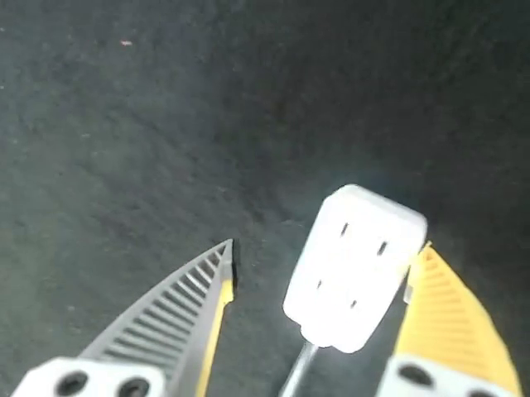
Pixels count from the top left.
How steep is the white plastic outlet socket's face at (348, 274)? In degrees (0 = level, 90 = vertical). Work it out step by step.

Normal (right, down, forward): x=-0.24, y=0.26, z=-0.93
Up: x=-0.19, y=0.23, z=-0.96
Result: 4°

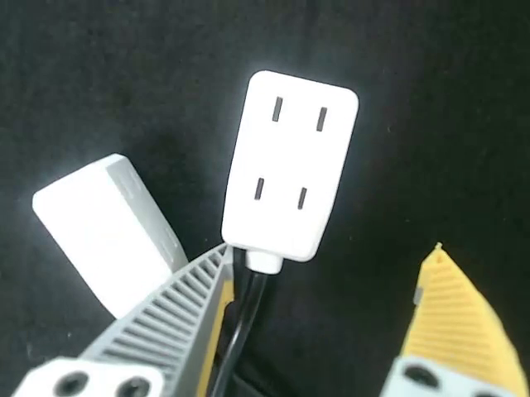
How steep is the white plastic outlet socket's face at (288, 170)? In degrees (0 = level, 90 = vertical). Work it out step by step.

Normal (right, down, forward): x=-0.02, y=0.21, z=-0.98
Up: x=-0.01, y=0.22, z=-0.98
Result: 1°

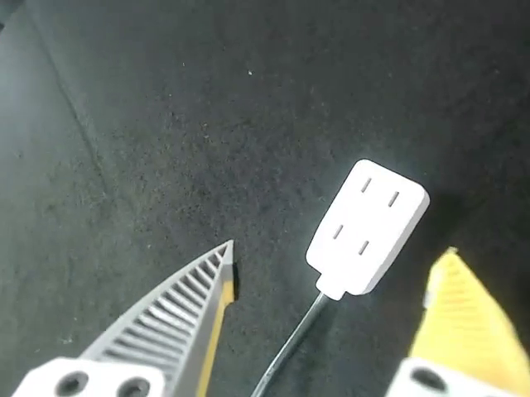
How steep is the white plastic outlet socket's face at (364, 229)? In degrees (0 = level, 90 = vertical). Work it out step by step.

Normal (right, down, forward): x=-0.49, y=-0.17, z=-0.85
Up: x=-0.46, y=-0.21, z=-0.86
Result: 3°

